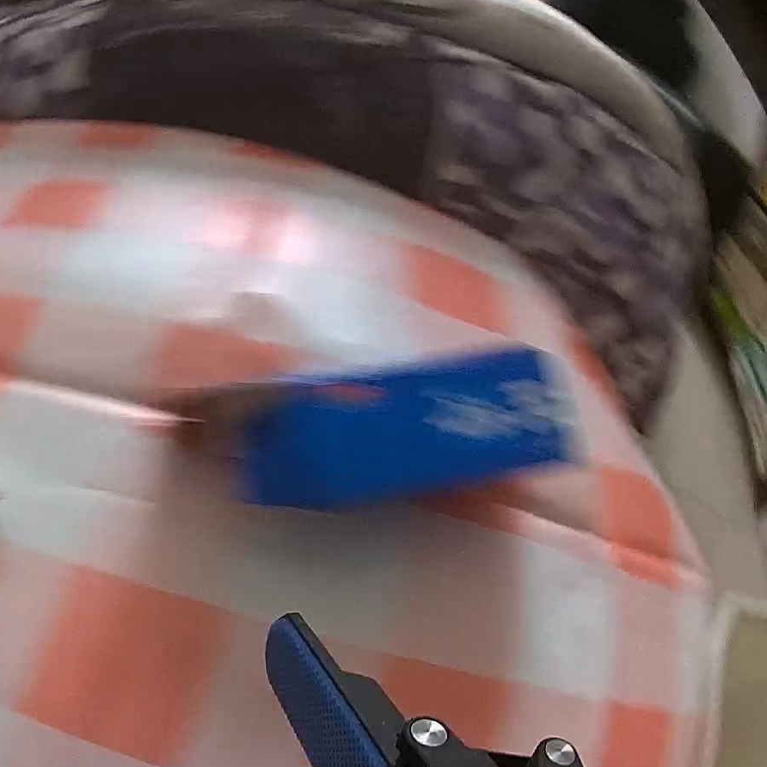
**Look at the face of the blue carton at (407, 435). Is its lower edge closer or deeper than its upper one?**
closer

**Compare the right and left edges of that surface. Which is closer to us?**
left

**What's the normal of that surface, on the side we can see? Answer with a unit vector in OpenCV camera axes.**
(0.30, -0.35, -0.89)

